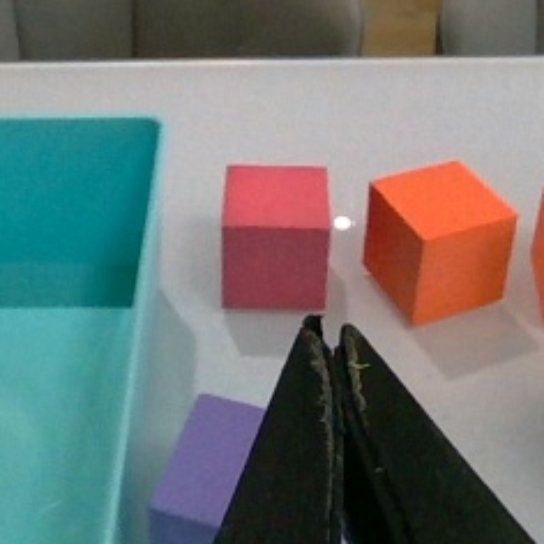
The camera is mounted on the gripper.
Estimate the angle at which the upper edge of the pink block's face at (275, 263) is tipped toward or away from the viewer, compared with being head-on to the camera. 41 deg toward.
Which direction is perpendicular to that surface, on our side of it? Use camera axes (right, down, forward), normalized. [-0.02, 0.66, -0.75]
